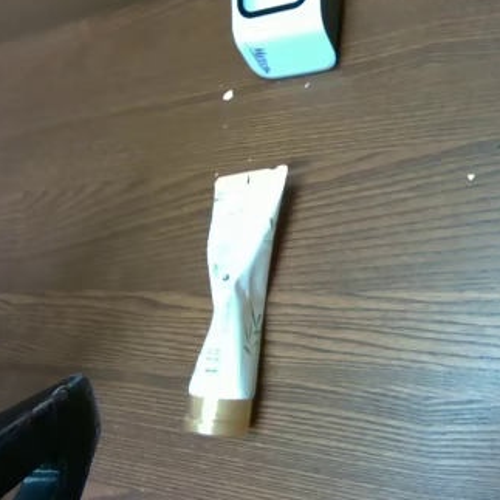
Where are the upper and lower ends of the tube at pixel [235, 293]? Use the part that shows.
[245, 160] and [225, 436]
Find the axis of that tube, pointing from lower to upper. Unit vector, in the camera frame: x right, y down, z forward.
[0.05, -0.88, 0.47]
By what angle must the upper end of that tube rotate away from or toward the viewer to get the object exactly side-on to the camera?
turn it 25° toward the viewer
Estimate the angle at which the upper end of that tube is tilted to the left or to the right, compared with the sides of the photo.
4° to the right
